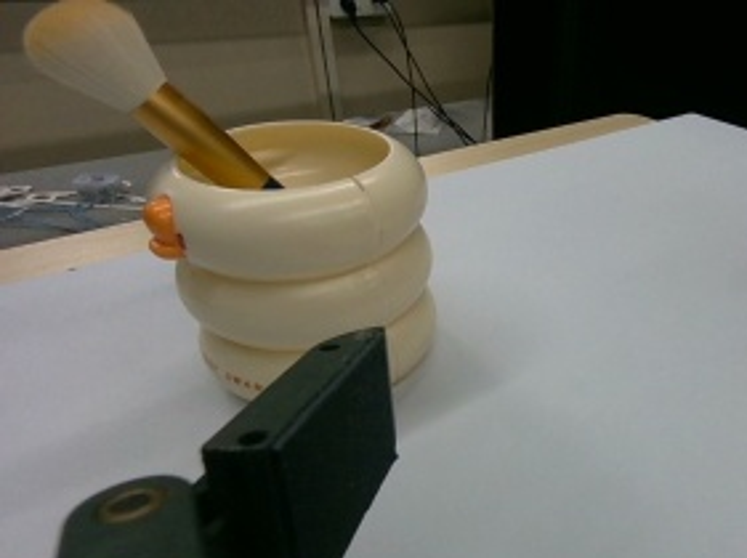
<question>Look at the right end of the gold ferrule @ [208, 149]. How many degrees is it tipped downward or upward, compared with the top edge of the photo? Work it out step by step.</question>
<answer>Ends: right [264, 191]; left [145, 101]
Result: 37 degrees down.</answer>
